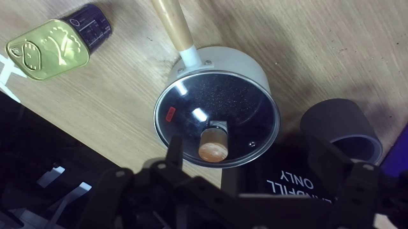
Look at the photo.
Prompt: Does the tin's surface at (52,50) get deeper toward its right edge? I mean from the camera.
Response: no

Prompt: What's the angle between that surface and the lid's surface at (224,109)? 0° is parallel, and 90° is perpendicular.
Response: 9°

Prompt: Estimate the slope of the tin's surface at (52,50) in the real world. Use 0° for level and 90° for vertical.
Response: 4°

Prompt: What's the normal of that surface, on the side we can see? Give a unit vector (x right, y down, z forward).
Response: (-0.14, 0.58, -0.80)

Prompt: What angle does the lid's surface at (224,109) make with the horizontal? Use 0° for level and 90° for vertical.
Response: 5°

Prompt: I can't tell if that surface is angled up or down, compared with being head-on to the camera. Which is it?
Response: down

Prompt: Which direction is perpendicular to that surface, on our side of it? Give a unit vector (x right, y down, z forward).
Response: (-0.02, 0.67, -0.74)

